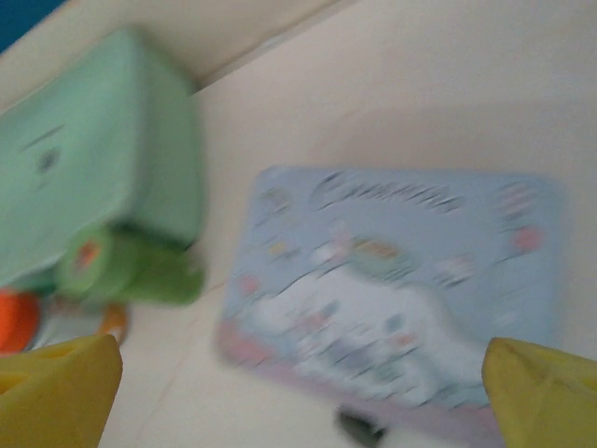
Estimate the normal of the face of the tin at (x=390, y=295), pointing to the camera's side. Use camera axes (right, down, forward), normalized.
x=-0.44, y=-0.27, z=-0.86
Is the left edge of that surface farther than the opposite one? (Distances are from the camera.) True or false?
True
